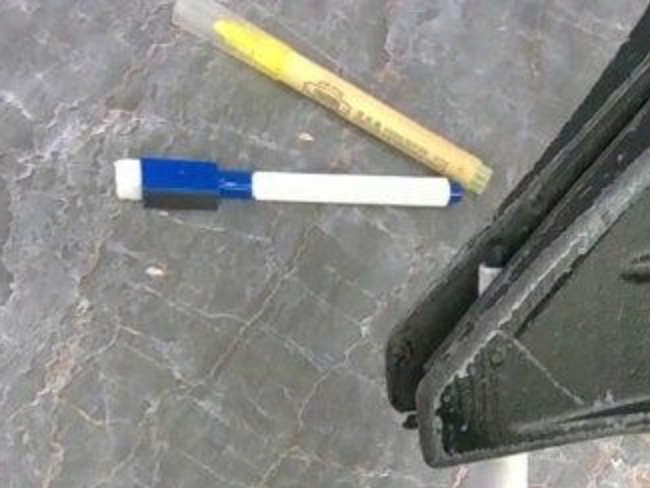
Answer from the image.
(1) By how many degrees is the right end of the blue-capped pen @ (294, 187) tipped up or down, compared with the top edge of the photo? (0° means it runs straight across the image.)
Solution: 2 degrees down
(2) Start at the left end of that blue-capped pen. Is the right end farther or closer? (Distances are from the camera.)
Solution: farther
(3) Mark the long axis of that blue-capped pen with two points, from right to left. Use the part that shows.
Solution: (461, 193) and (115, 182)
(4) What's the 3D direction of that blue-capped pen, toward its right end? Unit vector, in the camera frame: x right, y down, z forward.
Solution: [0.96, -0.02, 0.28]
